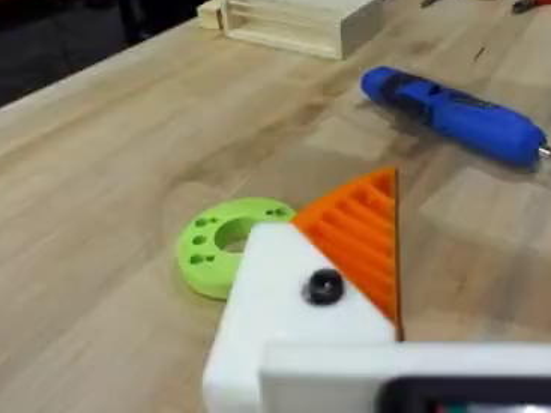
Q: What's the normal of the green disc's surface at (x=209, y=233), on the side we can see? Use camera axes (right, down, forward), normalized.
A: [-0.13, -0.77, -0.62]
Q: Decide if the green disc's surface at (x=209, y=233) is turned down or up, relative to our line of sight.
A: Up
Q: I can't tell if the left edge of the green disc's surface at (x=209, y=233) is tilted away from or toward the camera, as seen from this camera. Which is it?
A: Away from the camera
